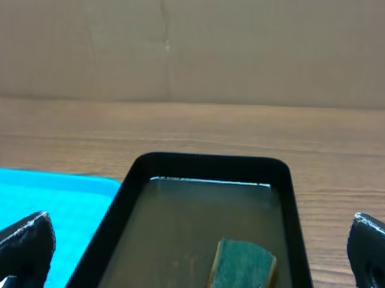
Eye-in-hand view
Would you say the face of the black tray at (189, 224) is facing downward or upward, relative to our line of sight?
Up
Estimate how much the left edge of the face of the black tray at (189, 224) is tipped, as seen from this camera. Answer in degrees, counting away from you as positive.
3
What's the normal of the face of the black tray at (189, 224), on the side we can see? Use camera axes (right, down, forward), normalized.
[-0.03, -0.85, -0.53]
